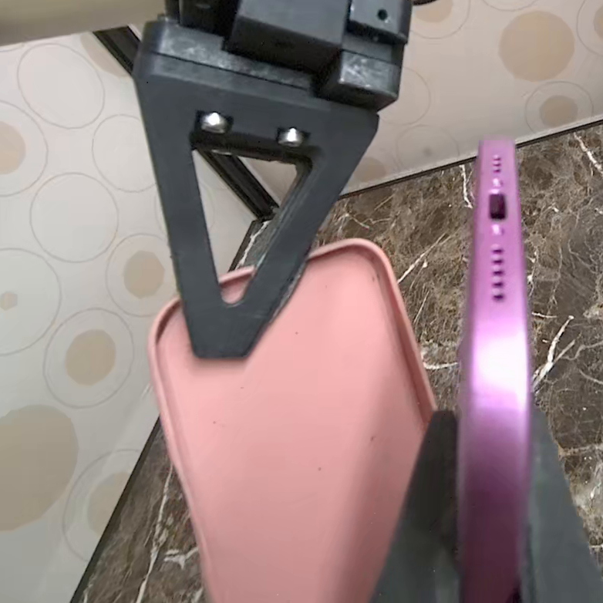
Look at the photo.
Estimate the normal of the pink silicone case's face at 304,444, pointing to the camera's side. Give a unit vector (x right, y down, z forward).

[0.21, -0.29, -0.93]

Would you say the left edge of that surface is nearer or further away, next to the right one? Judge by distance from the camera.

Nearer

